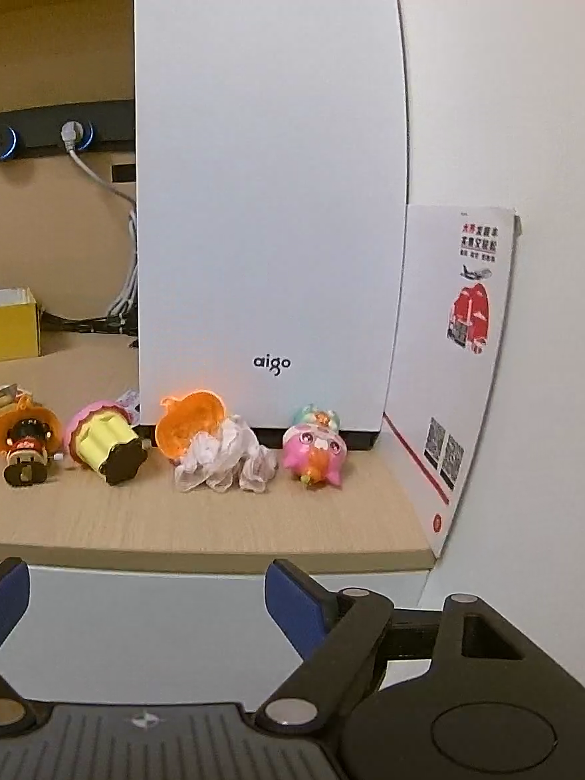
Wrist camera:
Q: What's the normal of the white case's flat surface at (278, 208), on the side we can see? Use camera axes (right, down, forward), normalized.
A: (0.20, 0.34, -0.92)
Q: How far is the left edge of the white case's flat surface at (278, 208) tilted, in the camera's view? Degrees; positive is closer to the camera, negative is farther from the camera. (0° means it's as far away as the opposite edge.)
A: 11
